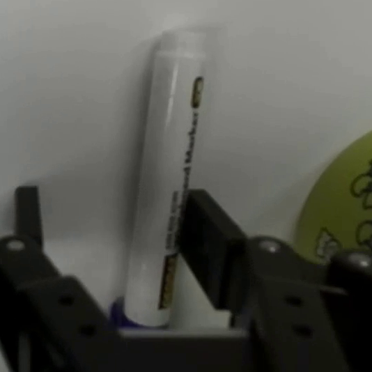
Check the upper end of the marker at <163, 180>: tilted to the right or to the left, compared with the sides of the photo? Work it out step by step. Ends: upper <185, 29>; lower <142, 330>
Result: right
